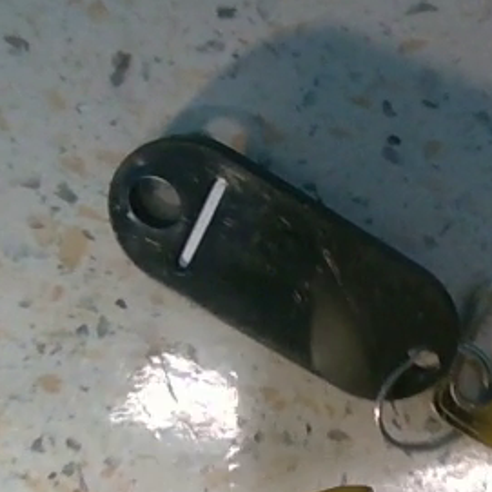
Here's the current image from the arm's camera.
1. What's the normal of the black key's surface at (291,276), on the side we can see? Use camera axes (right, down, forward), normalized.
(-0.25, 0.25, -0.93)
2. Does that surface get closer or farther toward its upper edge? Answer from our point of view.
Closer
